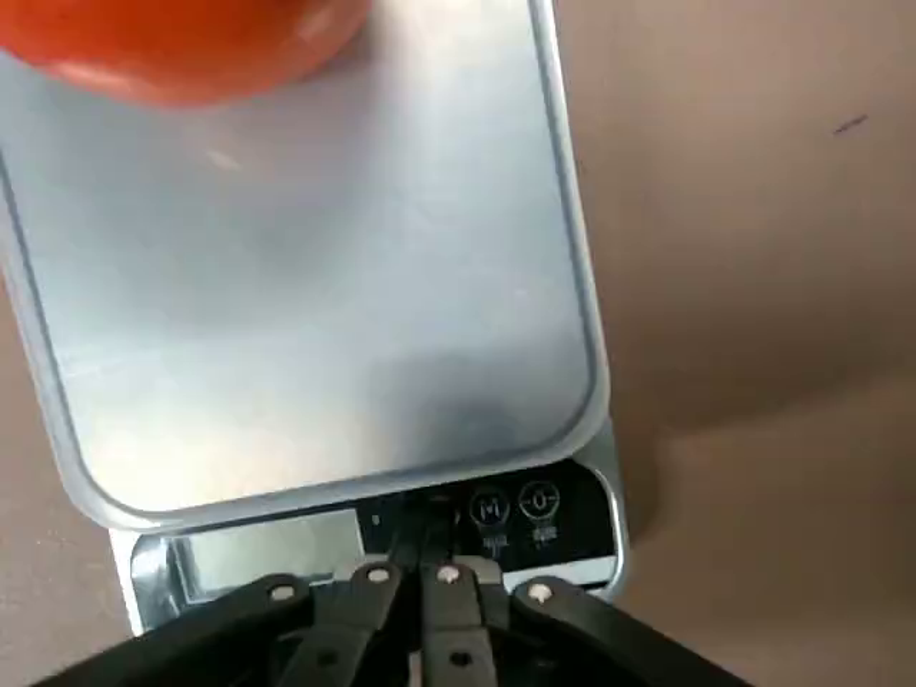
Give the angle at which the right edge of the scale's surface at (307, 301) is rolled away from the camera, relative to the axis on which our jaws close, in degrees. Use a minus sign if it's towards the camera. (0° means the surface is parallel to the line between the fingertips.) 2
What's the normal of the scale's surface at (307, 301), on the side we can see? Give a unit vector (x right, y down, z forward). [0.01, 0.07, -1.00]
